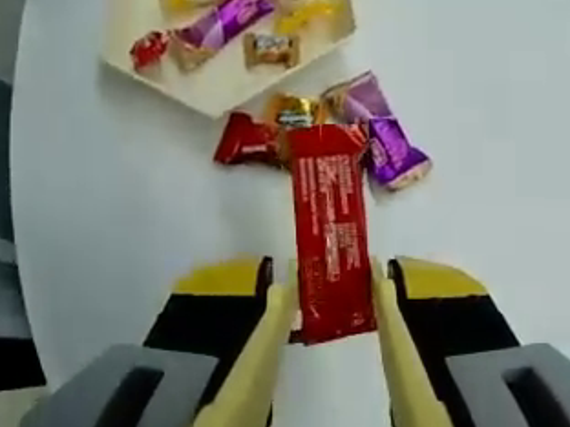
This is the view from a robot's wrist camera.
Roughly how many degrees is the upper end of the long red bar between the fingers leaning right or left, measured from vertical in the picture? left by 3 deg
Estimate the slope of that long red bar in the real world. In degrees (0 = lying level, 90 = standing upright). 1 deg
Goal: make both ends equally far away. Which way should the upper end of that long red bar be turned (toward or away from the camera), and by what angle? turn it toward the camera by 8 deg
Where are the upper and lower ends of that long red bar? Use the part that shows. [325, 124] and [337, 342]
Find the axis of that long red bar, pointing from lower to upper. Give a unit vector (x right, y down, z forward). (-0.01, -0.98, 0.18)
